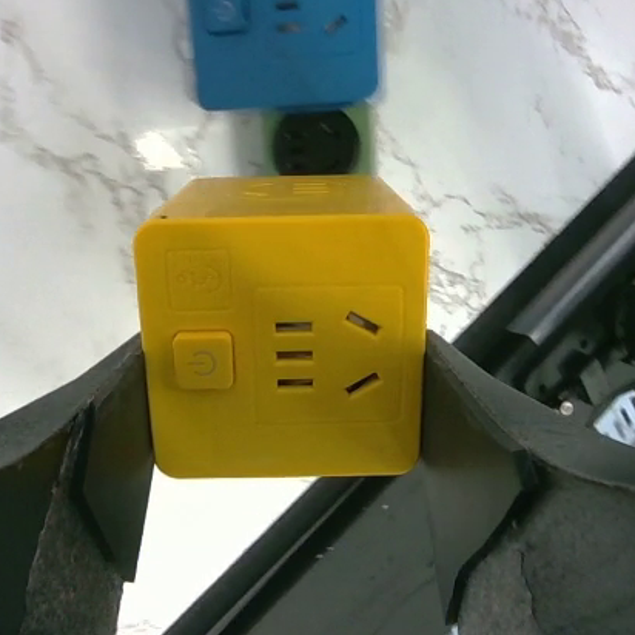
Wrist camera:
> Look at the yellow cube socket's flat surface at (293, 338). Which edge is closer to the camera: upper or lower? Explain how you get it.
Normal (right, down, forward): (0.06, 0.31, -0.95)
Result: Upper
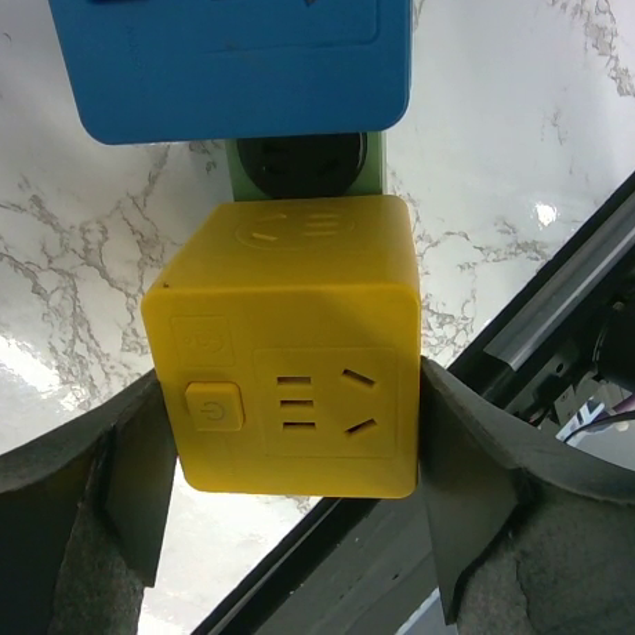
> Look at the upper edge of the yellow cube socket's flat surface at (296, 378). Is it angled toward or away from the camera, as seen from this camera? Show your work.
Normal (right, down, forward): (-0.04, 0.42, -0.91)
Result: Toward
